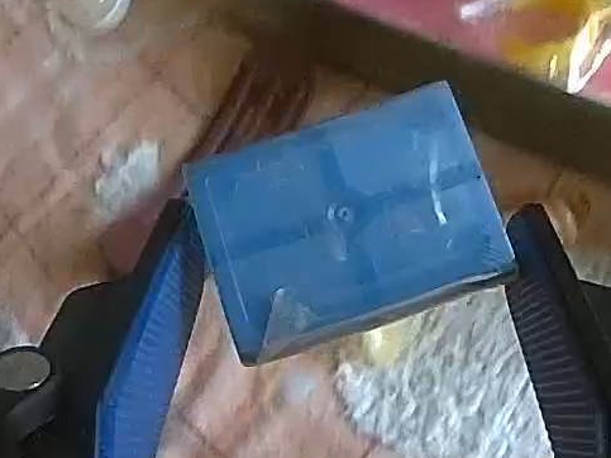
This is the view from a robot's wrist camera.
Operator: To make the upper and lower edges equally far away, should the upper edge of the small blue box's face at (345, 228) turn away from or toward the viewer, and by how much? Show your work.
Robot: Normal (right, down, forward): [-0.13, -0.19, -0.97]
Result: Turn it 11 degrees toward the viewer
